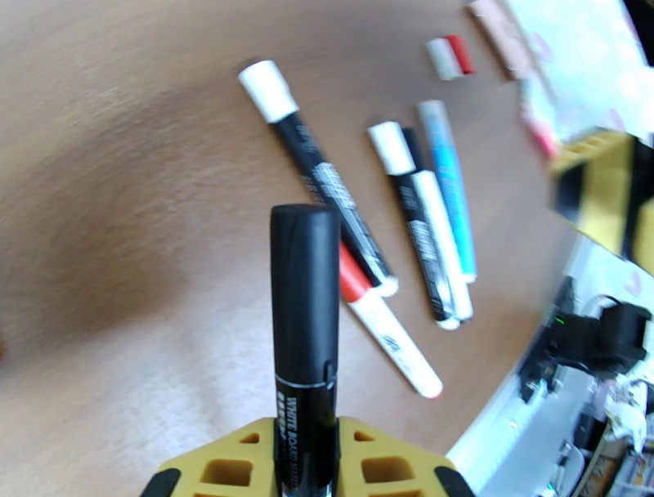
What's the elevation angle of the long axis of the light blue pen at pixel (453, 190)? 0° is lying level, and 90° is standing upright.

3 deg

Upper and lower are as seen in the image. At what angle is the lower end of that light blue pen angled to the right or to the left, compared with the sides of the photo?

right by 13 deg

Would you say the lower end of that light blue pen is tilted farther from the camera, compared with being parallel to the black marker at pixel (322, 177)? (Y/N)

N

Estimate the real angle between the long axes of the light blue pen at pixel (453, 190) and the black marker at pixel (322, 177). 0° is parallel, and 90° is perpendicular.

23 deg

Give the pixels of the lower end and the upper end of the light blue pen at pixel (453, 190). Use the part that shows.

(469, 282) and (429, 100)

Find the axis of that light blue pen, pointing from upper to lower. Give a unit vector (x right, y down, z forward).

x=0.22, y=0.97, z=0.07

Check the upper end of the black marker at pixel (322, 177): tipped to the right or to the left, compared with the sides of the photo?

left

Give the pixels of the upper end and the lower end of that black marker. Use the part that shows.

(250, 65) and (390, 295)

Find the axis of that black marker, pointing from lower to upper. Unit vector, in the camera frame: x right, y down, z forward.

x=-0.50, y=-0.82, z=-0.28

